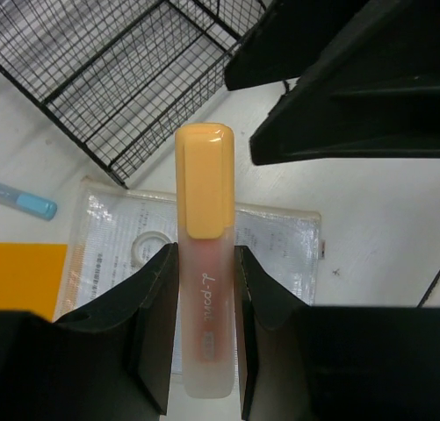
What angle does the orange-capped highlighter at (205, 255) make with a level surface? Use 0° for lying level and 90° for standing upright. 18°
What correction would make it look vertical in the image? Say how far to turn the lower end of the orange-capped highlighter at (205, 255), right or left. Turn it left by 1°
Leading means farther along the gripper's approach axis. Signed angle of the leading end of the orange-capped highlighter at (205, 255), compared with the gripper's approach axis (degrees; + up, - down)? 49
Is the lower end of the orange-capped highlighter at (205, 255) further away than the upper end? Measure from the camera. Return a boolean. True
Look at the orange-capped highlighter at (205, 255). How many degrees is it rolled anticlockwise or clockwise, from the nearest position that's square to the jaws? 0°
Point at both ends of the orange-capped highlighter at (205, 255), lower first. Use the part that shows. (207, 398) and (203, 123)
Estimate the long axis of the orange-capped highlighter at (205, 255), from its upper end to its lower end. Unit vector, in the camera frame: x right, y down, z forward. [0.00, 0.99, 0.15]
